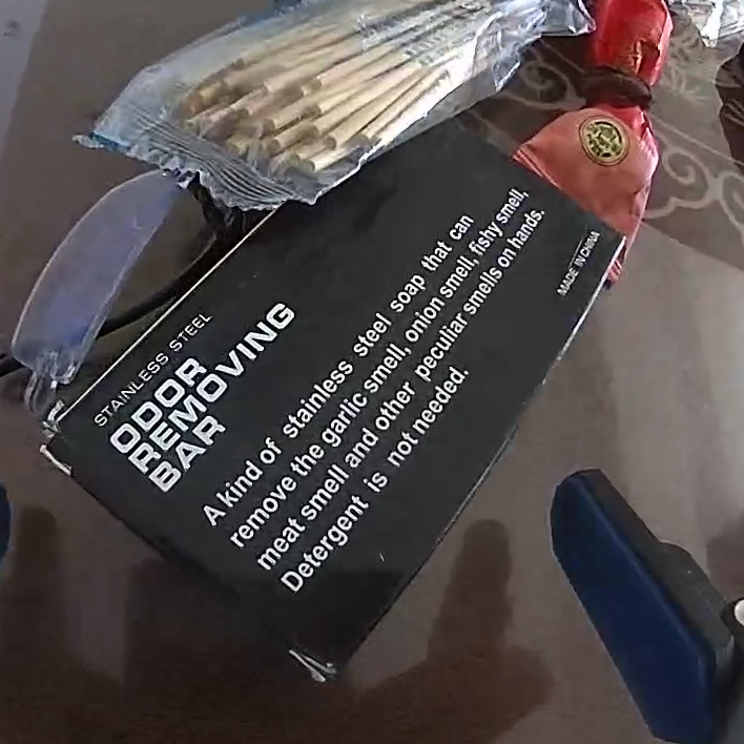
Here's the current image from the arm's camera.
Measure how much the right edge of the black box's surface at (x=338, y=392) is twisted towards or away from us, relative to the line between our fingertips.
Away by 3°

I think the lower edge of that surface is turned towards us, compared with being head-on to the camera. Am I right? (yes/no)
Yes

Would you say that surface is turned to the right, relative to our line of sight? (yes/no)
Yes

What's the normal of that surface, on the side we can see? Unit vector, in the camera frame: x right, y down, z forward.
(0.19, -0.36, -0.91)

